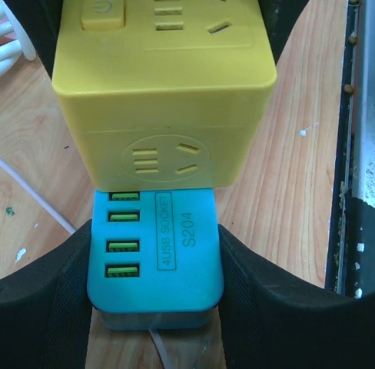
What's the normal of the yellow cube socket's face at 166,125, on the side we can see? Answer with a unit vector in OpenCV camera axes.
x=0.08, y=0.87, z=-0.49

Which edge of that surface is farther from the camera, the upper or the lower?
The lower edge

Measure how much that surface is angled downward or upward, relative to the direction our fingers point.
Downward by 11°

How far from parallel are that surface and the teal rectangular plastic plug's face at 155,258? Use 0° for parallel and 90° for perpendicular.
89°

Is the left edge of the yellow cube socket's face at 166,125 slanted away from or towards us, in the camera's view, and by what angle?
Towards us by 4°

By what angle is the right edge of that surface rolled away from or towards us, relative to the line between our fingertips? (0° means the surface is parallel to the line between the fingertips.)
Away from us by 3°

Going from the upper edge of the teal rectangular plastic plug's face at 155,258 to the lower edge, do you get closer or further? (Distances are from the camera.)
Closer

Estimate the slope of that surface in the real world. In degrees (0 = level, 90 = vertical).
1°

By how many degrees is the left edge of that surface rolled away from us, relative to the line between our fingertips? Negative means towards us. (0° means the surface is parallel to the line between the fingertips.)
1

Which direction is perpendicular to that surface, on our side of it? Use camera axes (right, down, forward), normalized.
x=0.05, y=-0.51, z=-0.86

